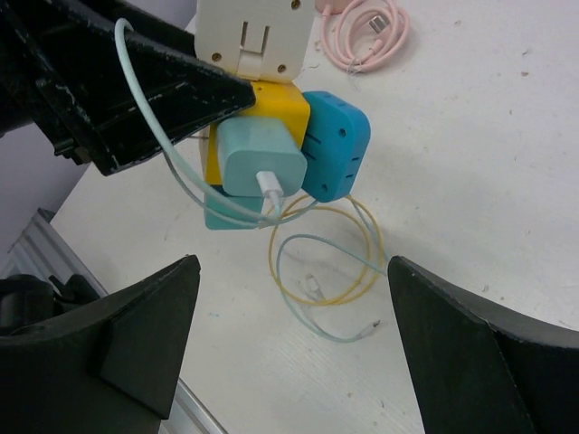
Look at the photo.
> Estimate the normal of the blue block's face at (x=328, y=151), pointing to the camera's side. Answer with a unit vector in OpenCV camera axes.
[-0.69, 0.25, -0.68]
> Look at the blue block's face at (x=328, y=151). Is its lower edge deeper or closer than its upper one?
Deeper.
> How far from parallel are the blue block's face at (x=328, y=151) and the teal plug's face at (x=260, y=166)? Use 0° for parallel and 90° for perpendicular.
59 degrees.
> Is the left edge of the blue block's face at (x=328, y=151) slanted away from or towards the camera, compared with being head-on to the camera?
Away.
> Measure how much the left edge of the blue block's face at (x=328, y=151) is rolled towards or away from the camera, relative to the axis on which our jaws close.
Away by 42 degrees.
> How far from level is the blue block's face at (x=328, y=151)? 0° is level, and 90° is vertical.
39 degrees.
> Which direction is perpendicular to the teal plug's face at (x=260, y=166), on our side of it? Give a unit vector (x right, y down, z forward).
[0.25, 0.50, -0.83]
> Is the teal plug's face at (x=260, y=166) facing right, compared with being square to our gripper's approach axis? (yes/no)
Yes.
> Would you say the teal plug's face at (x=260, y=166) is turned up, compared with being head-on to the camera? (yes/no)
No.
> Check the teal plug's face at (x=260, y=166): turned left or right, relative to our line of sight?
Right.
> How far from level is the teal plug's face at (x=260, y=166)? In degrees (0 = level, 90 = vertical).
65 degrees.
